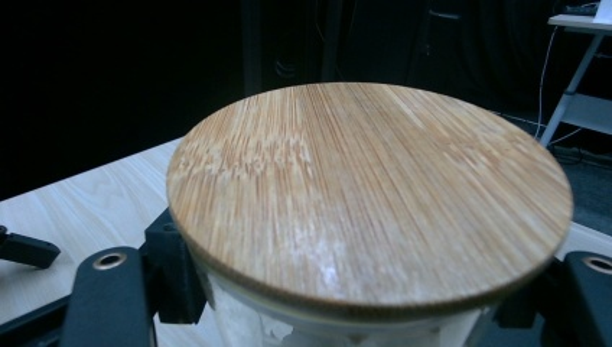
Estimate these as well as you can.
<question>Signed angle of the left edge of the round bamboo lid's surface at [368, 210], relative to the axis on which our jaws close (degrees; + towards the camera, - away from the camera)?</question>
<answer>-1</answer>
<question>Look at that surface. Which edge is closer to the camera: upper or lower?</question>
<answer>The lower edge</answer>
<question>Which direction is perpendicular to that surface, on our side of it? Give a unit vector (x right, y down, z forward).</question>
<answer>(0.00, -0.82, -0.58)</answer>
